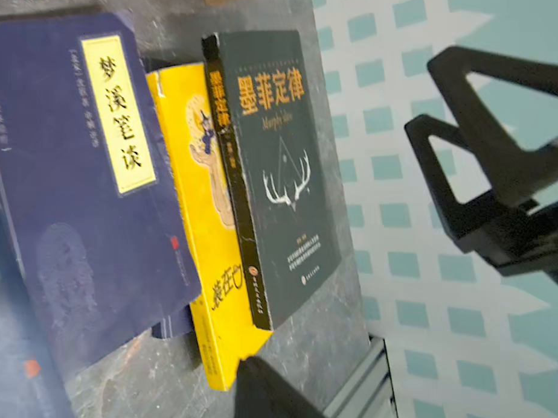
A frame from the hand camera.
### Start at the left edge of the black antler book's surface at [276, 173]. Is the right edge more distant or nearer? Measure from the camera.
more distant

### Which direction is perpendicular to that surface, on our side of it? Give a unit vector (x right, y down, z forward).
[0.91, -0.03, -0.41]

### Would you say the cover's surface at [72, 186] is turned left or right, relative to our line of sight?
right

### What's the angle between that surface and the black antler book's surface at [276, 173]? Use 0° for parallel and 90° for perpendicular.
5 degrees

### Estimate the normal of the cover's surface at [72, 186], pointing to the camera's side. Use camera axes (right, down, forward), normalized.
[0.87, -0.05, -0.49]

